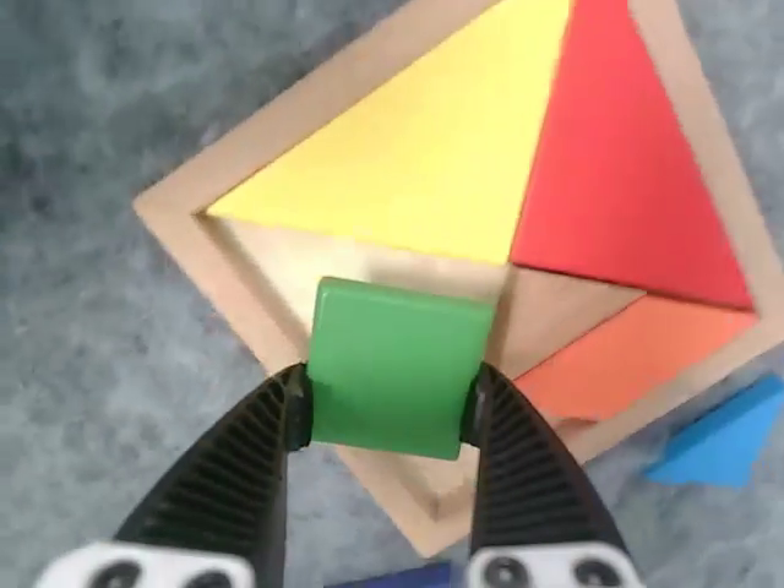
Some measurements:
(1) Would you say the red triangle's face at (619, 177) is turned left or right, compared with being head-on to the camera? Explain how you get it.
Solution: Normal (right, down, forward): (0.11, 0.28, -0.95)
Result: right
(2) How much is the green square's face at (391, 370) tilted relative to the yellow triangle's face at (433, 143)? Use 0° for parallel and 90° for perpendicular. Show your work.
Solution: Normal (right, down, forward): (0.01, 0.32, -0.95)
Other normal: (0.09, 0.29, -0.95)
Result: 5 degrees
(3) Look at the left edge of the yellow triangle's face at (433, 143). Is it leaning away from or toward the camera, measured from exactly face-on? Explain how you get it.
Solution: Normal (right, down, forward): (0.09, 0.29, -0.95)
Result: toward the camera
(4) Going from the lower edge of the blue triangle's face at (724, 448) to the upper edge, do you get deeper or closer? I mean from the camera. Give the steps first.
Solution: Normal (right, down, forward): (0.11, 0.29, -0.95)
Result: closer
